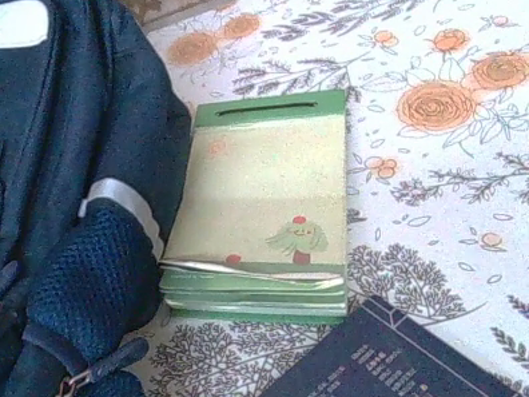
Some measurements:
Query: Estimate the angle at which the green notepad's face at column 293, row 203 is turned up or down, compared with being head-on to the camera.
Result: 41° up
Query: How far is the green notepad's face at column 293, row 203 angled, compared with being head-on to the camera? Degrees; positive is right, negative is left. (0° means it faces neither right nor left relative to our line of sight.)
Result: -8
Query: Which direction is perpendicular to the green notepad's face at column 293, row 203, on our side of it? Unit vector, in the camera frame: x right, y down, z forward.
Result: x=-0.14, y=-0.65, z=-0.74
